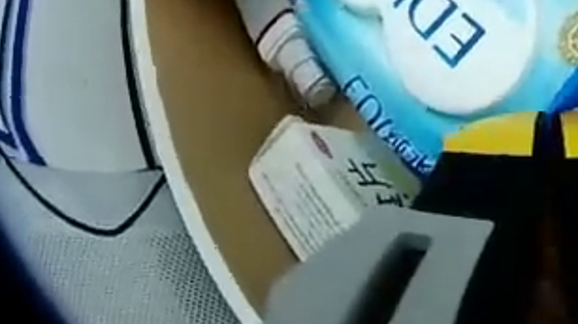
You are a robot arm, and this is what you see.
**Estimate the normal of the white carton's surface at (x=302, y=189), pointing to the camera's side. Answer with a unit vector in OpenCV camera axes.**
[-0.67, -0.06, -0.74]

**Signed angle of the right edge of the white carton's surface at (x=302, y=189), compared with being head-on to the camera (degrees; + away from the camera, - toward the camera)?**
-41

